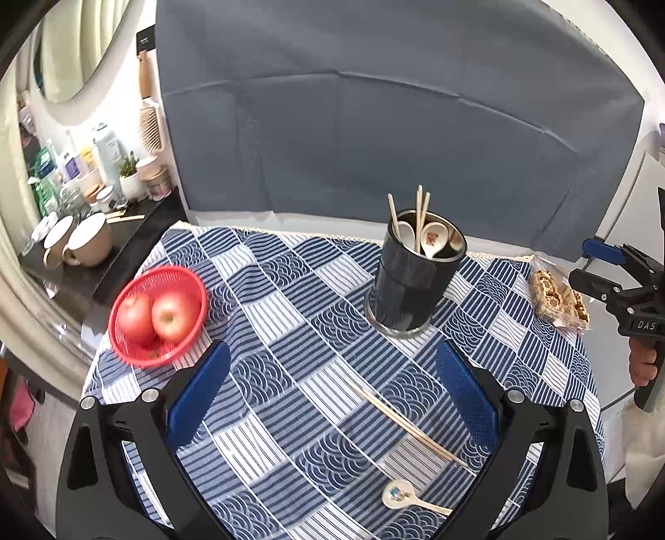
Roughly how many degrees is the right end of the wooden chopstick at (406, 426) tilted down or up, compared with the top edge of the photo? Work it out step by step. Ends: right (466, 468); left (348, 378)
Result: down by 37 degrees
